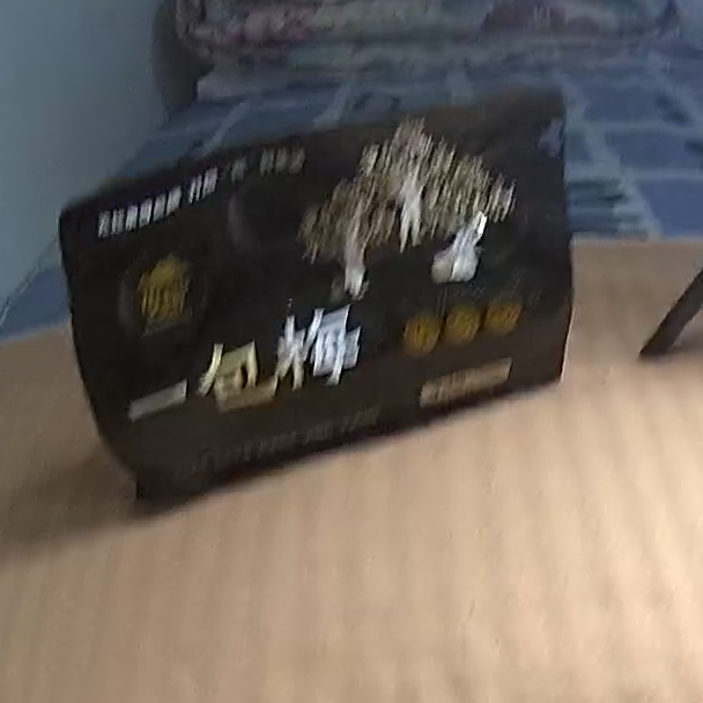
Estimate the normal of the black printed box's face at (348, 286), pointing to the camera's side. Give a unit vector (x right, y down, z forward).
[0.12, 0.21, -0.97]
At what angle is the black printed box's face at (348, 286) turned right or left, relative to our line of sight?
6° right
